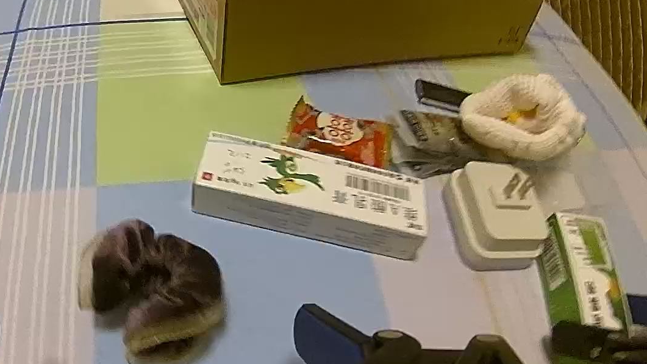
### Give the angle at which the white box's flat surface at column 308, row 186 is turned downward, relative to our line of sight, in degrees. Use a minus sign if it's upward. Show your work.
Normal (right, down, forward): x=0.26, y=-0.59, z=-0.77
Result: -36

